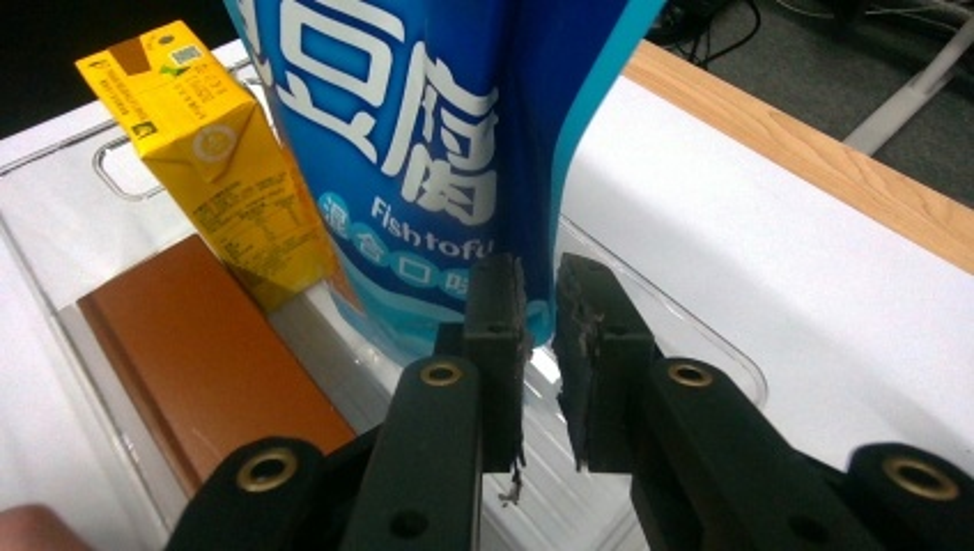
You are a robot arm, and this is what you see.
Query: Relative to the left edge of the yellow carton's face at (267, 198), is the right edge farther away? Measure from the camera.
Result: Yes
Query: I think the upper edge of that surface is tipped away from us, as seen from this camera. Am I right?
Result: No
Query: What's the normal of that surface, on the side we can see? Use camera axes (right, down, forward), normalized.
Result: x=0.68, y=0.61, z=-0.40
